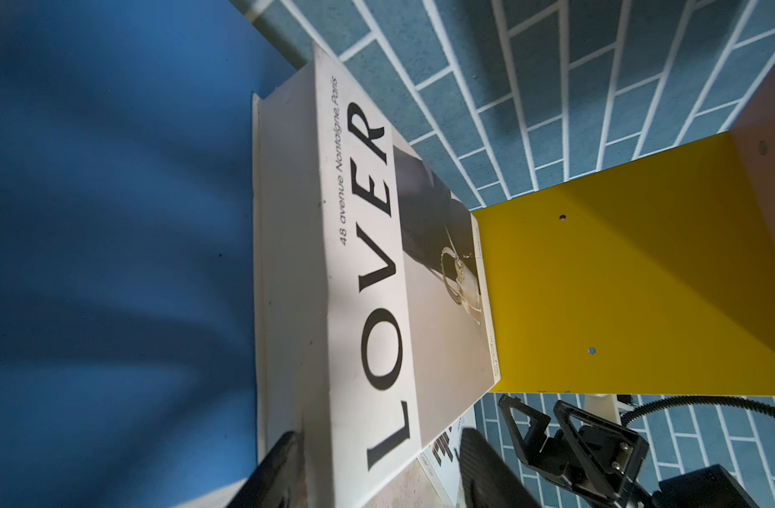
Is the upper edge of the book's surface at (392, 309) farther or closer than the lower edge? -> Farther.
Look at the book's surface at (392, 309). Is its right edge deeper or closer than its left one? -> Deeper.
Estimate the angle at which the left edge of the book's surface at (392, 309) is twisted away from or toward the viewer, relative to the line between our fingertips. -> Toward by 56 deg.
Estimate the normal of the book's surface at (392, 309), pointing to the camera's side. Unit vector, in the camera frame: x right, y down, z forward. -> [0.85, -0.22, -0.48]
